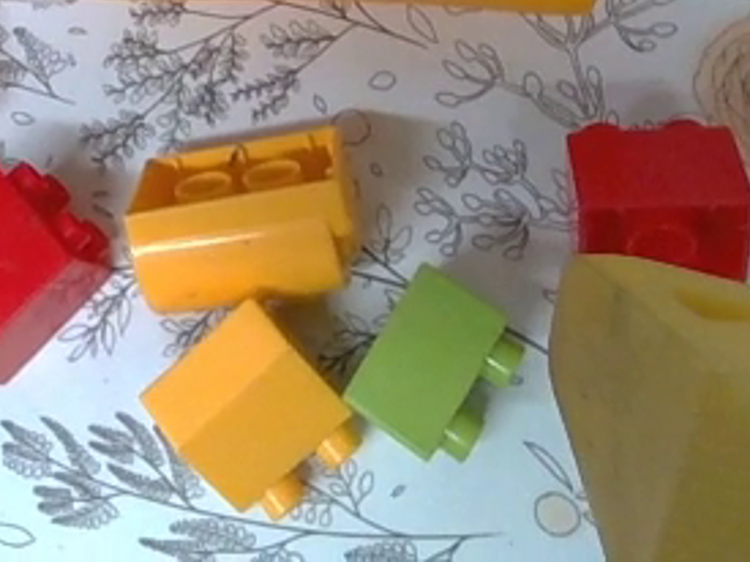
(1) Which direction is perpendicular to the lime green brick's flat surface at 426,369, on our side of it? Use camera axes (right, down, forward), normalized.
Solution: x=-0.08, y=-0.09, z=-0.99
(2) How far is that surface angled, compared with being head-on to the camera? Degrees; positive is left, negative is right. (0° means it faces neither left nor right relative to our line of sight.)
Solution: 2
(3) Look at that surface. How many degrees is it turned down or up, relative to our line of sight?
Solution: 1° up
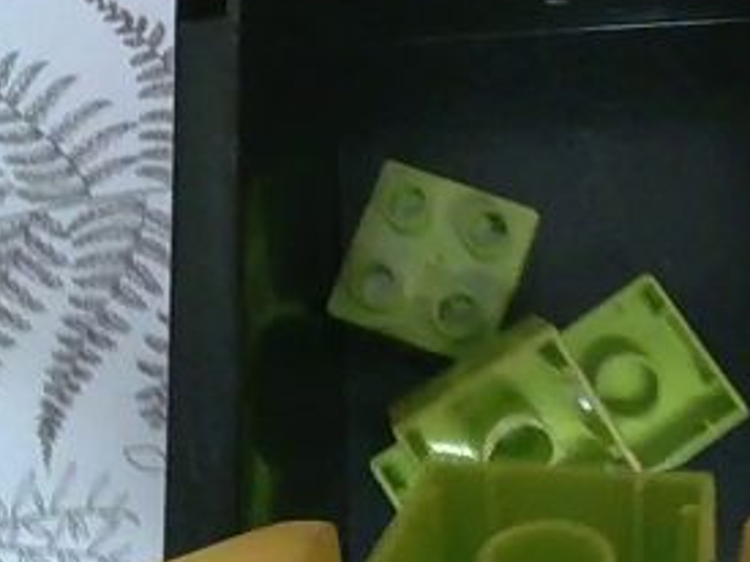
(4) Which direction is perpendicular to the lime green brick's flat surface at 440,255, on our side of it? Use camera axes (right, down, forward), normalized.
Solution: x=-0.10, y=-0.18, z=-0.98
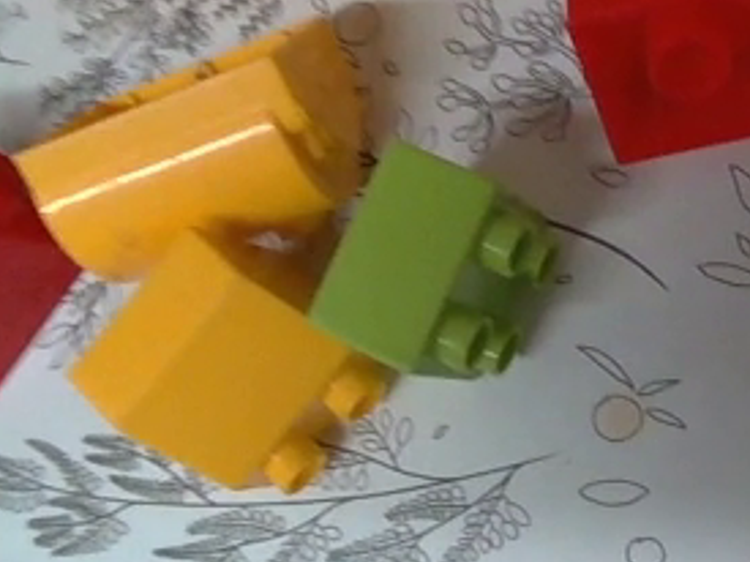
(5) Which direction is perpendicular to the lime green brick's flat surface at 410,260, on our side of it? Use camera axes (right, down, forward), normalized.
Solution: x=-0.39, y=-0.12, z=-0.91
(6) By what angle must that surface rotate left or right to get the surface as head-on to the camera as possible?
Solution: turn it 22° right
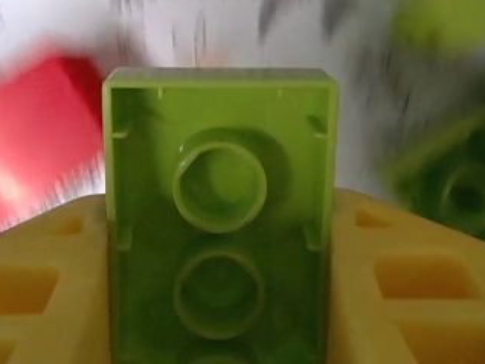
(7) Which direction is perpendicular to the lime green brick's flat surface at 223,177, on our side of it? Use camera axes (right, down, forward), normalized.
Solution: x=0.05, y=0.33, z=-0.94
